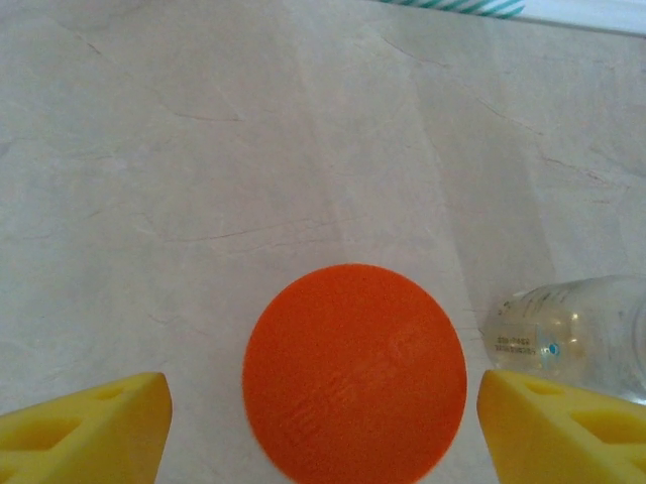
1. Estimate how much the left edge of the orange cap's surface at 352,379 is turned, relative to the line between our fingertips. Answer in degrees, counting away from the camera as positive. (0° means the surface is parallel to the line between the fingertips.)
-6
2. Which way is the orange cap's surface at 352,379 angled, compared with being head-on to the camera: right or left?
Right.
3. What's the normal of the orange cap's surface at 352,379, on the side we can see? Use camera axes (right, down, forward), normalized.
(0.10, -0.26, -0.96)
